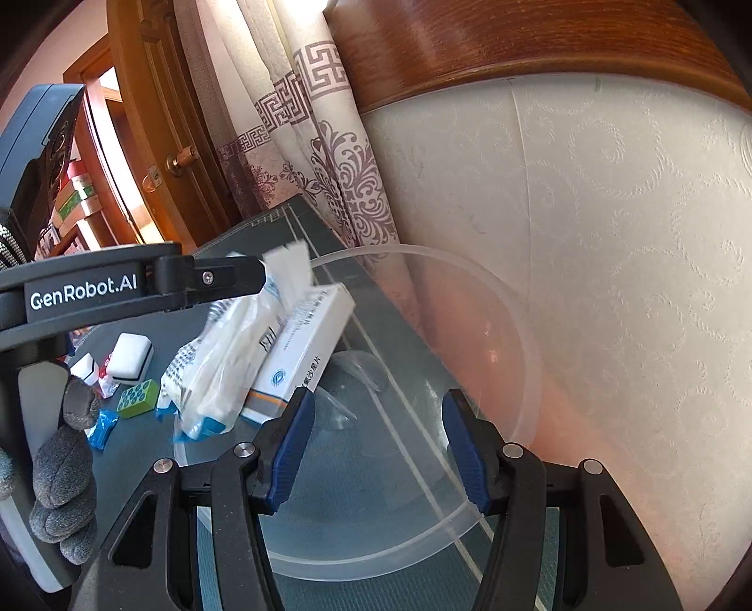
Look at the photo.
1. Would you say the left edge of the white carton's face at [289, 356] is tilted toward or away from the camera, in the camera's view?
away from the camera
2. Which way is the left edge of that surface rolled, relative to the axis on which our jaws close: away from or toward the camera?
away from the camera
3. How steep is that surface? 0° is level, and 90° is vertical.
4 degrees
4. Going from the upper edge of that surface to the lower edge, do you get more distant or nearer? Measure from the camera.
nearer
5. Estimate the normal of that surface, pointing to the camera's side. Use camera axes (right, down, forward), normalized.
x=-0.30, y=-0.68, z=-0.67
